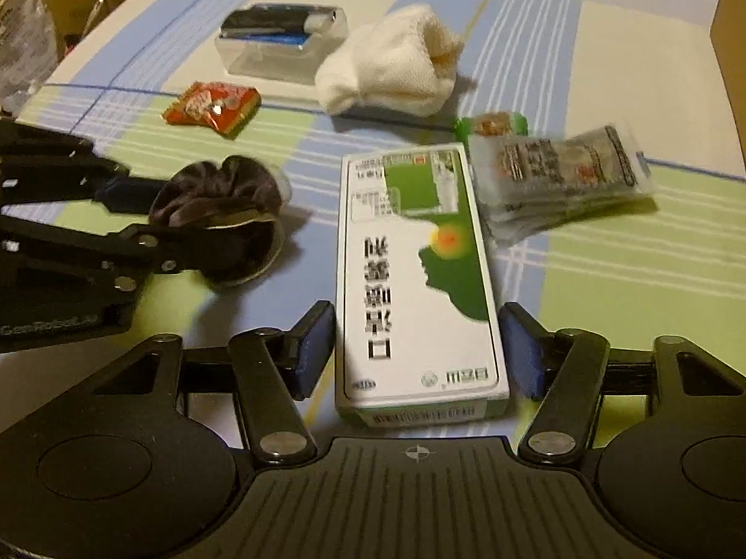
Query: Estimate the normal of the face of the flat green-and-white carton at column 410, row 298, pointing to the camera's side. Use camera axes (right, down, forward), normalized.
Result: (-0.16, -0.49, -0.86)
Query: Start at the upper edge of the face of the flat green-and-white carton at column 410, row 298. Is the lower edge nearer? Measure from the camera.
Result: yes
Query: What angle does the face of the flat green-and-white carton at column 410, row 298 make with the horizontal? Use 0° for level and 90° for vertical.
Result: 2 degrees
